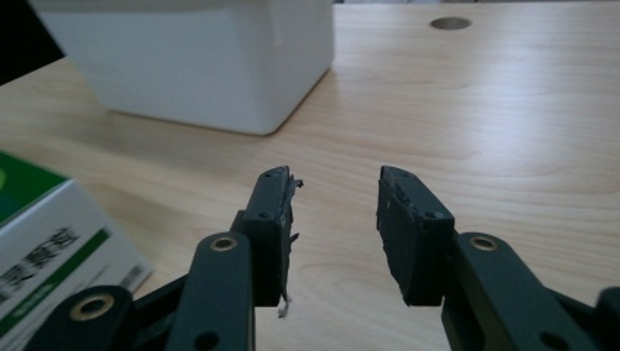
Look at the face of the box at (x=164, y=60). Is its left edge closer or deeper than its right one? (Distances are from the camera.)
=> deeper
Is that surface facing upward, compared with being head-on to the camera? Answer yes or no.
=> no
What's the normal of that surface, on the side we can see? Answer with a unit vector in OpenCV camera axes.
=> (-0.40, 0.68, -0.62)
